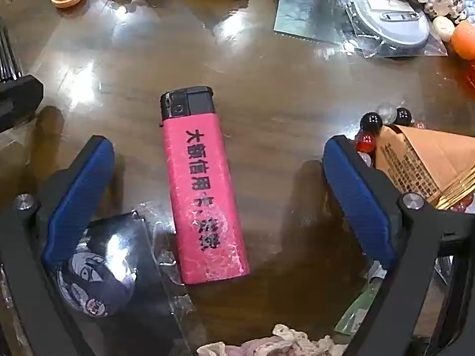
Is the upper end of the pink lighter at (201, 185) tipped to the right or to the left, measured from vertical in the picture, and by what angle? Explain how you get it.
Ends: upper (187, 87); lower (217, 280)
Result: 9 degrees left.
